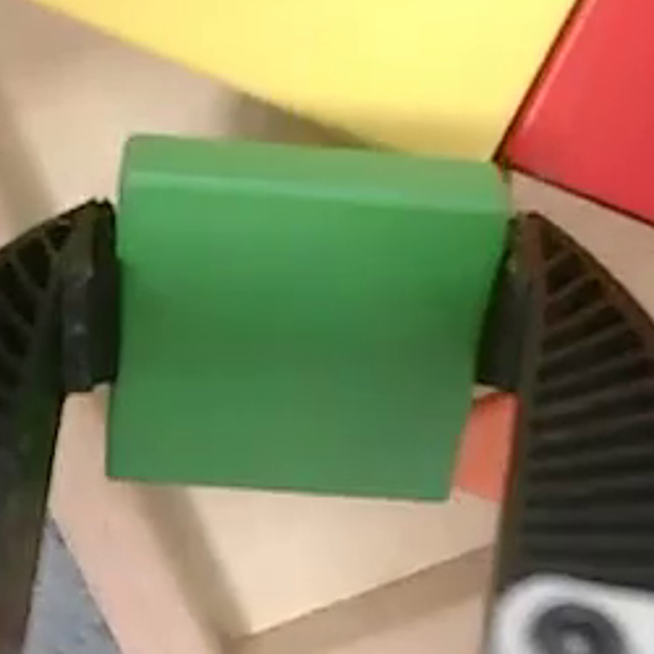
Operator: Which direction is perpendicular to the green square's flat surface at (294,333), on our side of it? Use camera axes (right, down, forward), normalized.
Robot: x=0.02, y=0.57, z=-0.82
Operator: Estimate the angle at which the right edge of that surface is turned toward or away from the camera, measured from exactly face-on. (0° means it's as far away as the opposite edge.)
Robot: 0 degrees.
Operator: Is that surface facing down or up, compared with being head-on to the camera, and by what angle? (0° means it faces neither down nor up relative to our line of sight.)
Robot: Down by 35 degrees.
